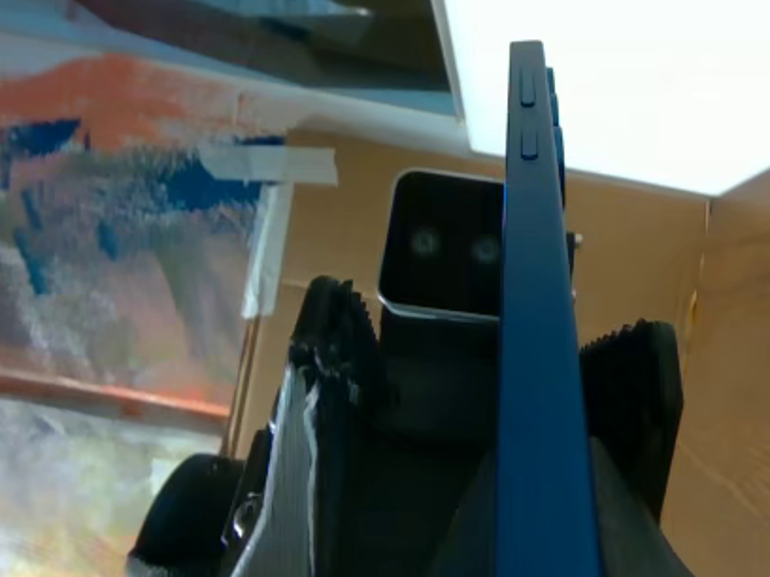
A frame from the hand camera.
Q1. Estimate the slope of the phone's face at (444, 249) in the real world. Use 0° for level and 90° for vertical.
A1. 90°

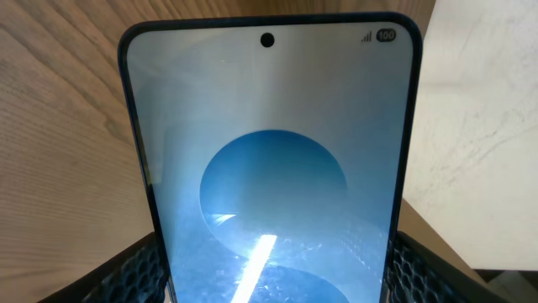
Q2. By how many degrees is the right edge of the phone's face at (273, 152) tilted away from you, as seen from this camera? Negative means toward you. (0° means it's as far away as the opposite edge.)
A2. -3

